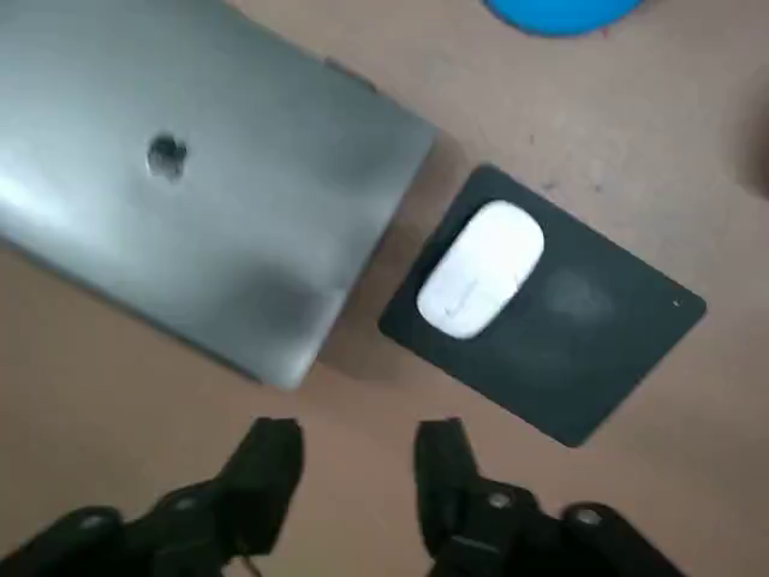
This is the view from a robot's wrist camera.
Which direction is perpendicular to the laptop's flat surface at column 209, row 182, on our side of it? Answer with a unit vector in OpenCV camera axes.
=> [0.01, 0.04, -1.00]
